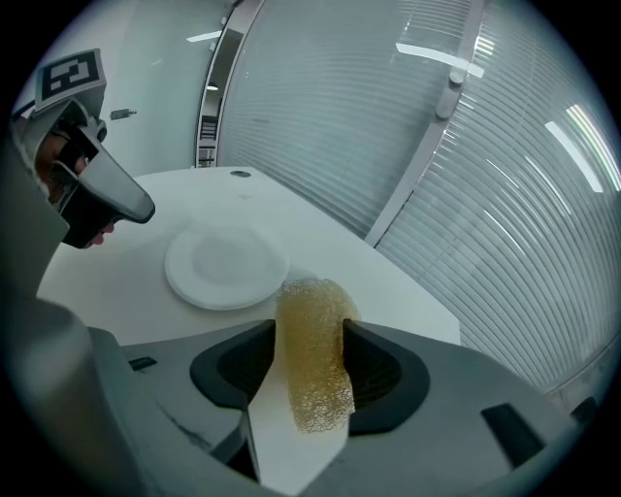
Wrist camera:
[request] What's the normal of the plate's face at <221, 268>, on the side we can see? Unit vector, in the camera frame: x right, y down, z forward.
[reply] (0.33, -0.71, -0.62)
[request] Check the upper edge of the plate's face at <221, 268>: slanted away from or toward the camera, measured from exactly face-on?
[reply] Away.
